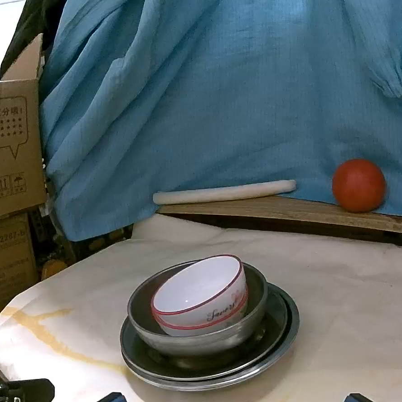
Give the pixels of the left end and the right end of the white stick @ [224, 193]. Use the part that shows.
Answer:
[153, 202] and [296, 187]
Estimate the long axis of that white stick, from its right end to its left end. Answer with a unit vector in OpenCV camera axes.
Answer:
x=-0.93, y=0.10, z=0.36
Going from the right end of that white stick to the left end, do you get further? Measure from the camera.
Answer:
Yes
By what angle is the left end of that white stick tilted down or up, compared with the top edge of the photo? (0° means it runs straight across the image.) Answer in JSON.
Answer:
{"direction": "down", "degrees": 6}
